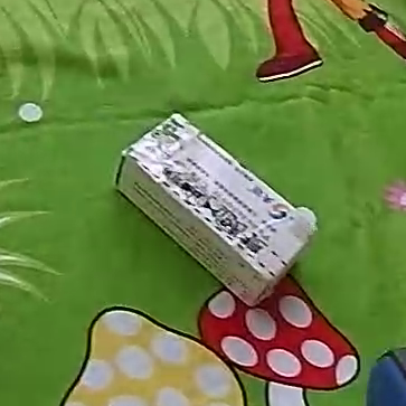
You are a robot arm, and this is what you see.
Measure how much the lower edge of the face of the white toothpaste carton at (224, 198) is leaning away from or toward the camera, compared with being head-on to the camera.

34° toward.

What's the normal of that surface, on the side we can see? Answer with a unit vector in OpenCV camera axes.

[0.26, -0.53, -0.81]

